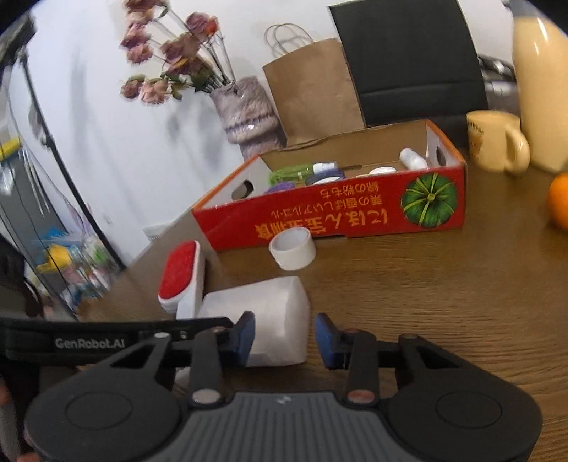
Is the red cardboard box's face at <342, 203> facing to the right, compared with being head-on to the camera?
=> nope
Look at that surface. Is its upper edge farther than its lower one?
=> nope
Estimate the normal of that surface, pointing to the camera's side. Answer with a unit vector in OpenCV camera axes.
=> (-0.30, 0.60, -0.74)
